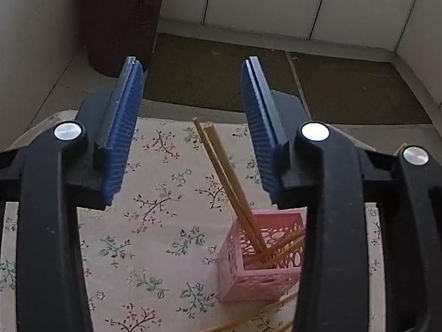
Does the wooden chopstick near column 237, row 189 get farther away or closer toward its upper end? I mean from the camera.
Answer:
Closer
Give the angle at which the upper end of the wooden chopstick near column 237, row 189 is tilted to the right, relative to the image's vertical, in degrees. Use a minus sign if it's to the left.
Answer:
-25
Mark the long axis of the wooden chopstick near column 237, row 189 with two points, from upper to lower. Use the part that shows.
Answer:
column 208, row 125 and column 266, row 251
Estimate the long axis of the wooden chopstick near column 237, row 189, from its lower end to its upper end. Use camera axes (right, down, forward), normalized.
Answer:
x=-0.33, y=-0.75, z=-0.57
